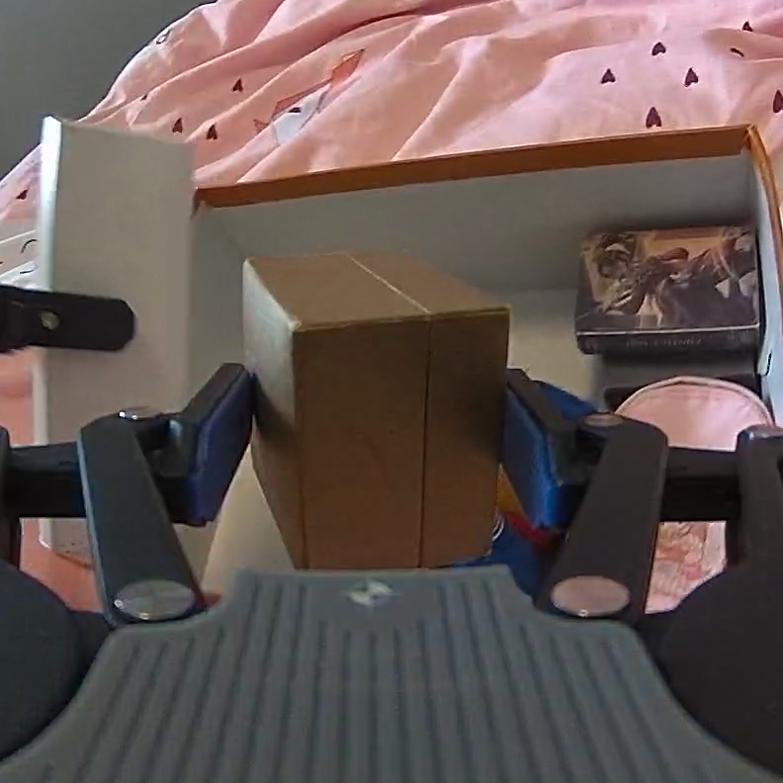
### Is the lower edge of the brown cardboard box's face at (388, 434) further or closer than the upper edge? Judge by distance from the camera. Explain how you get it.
Normal (right, down, forward): x=0.24, y=0.44, z=-0.87
Result: Further.

